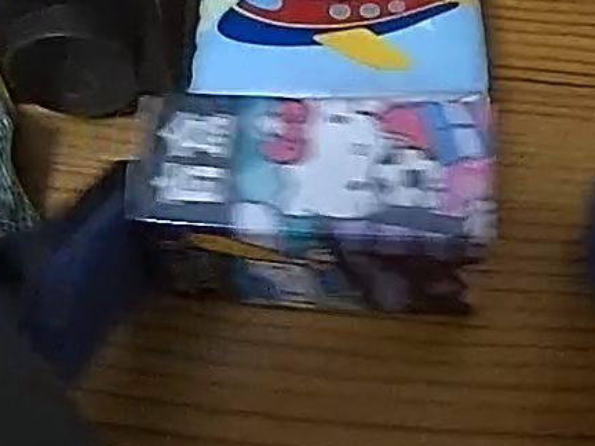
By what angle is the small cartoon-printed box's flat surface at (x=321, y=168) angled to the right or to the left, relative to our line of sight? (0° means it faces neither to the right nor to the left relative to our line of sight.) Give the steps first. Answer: Normal (right, down, forward): x=-0.07, y=-0.54, z=-0.84
Result: 3° left
